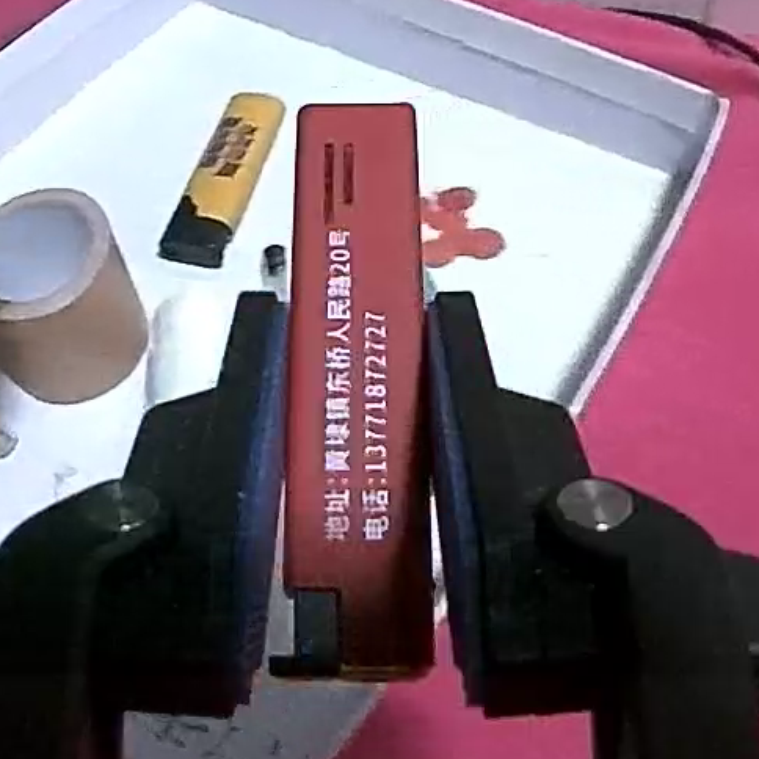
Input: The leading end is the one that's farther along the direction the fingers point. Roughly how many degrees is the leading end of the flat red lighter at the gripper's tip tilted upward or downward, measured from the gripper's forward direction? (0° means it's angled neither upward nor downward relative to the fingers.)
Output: Up by 35°
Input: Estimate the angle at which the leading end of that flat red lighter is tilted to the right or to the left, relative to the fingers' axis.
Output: Right by 1°
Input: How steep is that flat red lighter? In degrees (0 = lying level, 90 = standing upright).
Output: 10°
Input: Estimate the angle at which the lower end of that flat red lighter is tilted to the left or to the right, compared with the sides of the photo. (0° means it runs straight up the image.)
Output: Left by 1°
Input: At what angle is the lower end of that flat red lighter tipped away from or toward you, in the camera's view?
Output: Toward by 23°
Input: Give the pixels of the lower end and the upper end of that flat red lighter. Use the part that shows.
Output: column 350, row 683 and column 357, row 103
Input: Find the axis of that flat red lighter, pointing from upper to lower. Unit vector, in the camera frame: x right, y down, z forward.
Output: [0.00, 0.93, -0.37]
